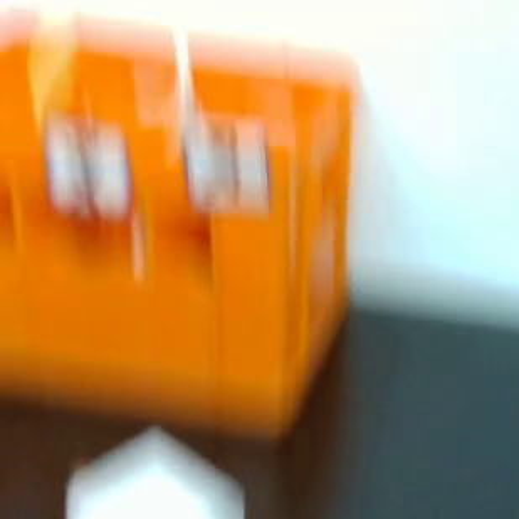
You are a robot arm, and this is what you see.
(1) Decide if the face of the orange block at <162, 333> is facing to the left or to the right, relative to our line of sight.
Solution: left
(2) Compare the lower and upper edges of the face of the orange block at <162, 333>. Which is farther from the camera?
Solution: lower
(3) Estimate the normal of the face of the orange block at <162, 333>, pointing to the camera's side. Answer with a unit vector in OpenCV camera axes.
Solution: (-0.30, 0.48, -0.83)
